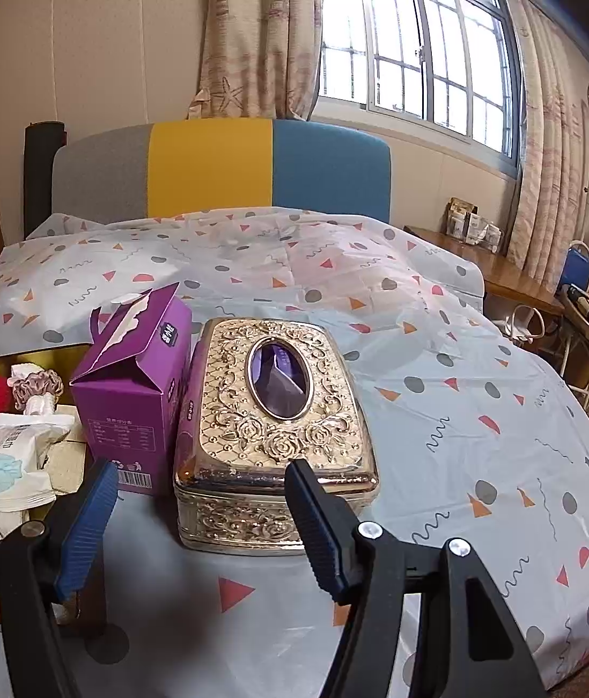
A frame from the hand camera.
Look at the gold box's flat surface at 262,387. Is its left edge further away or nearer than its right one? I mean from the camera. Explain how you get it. Normal (right, down, forward): x=0.17, y=-0.82, z=-0.55
Result: nearer
